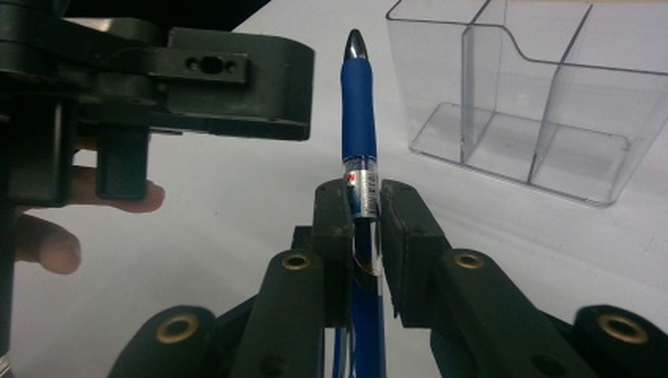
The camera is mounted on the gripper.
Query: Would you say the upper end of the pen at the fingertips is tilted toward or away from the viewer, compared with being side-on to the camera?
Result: Away.
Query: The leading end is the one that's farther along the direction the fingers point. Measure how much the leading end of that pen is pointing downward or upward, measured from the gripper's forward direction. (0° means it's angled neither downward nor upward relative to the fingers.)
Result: 59 degrees up.
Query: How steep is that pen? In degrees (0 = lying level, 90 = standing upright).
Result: 26 degrees.
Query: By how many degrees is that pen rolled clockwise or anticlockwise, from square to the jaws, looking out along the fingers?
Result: 2 degrees anticlockwise.
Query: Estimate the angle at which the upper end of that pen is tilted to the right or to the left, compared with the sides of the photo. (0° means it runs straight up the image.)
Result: 2 degrees left.
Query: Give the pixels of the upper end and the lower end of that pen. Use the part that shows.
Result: 354,30 and 368,377
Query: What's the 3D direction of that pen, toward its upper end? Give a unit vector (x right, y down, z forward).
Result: (-0.02, -0.98, 0.22)
